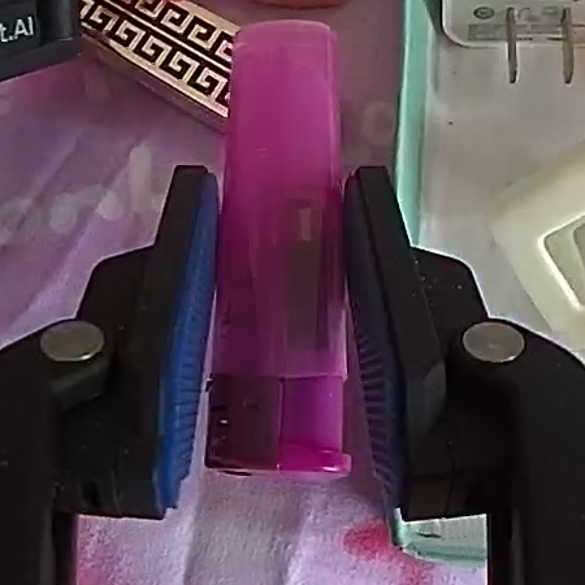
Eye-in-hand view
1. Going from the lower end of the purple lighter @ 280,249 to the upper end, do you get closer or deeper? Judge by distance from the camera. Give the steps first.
Ends: upper 287,21; lower 273,475
Axis, lower to upper (right, down, forward): [0.02, -0.97, 0.23]
Result: Deeper.
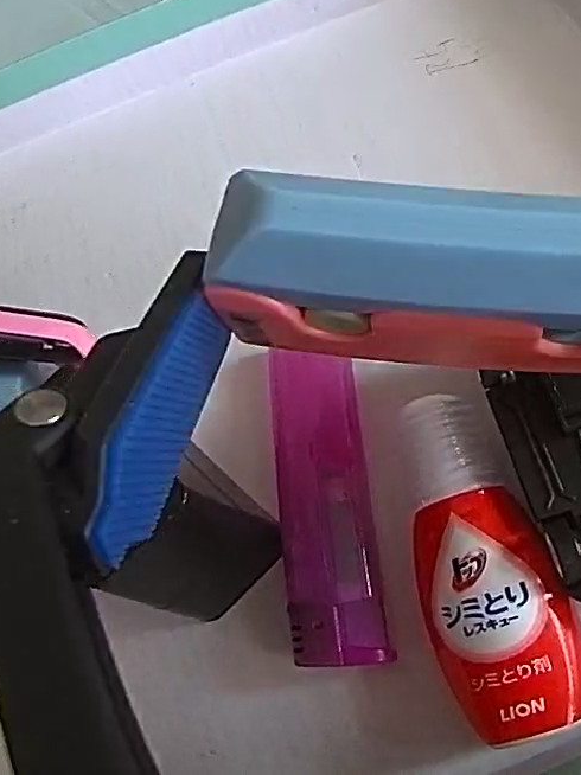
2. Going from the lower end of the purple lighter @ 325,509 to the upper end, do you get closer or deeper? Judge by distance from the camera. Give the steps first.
Ends: upper 307,347; lower 348,667
Axis, lower to upper (right, down, forward): [-0.06, -0.92, 0.39]
Result: Deeper.
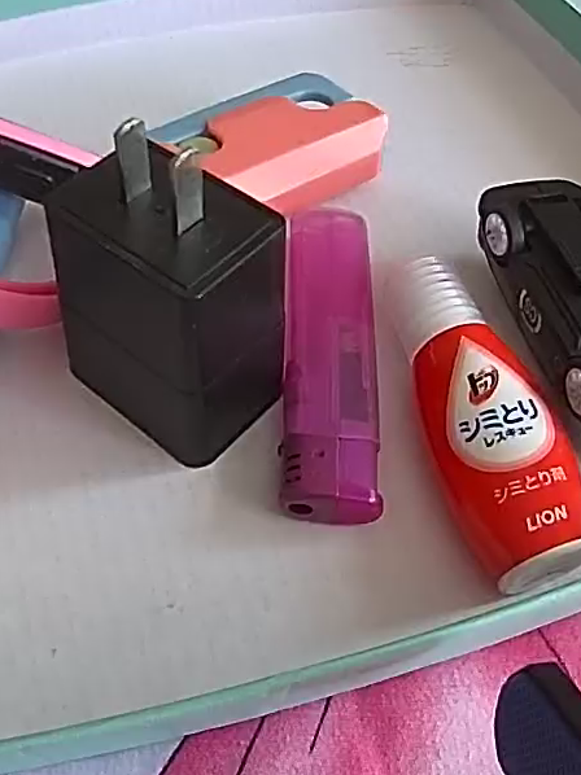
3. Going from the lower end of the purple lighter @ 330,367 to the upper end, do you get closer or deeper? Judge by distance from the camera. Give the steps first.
Ends: upper 326,209; lower 329,525
Axis, lower to upper (right, down, forward): [0.02, -0.82, 0.57]
Result: Deeper.
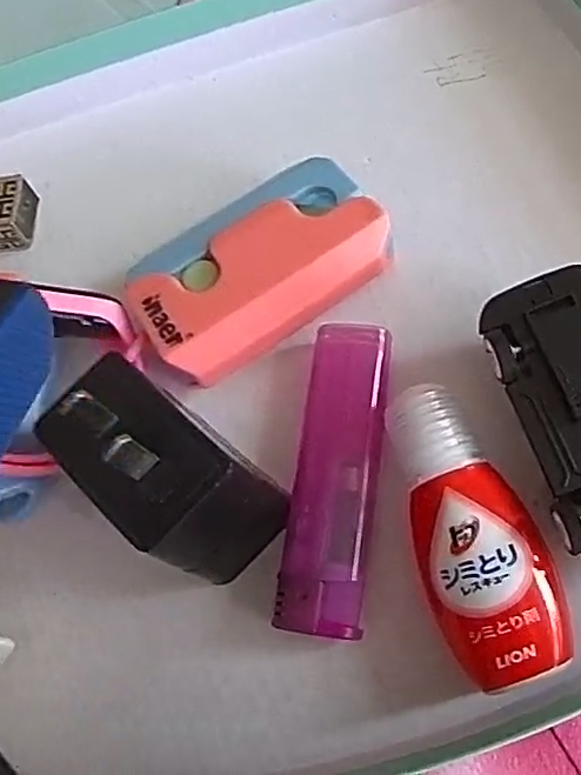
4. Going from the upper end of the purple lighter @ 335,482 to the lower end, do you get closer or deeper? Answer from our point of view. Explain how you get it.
Ends: lower 310,637; upper 358,324
Axis, upper to lower (right, down, forward): [-0.17, 0.93, -0.31]
Result: Closer.
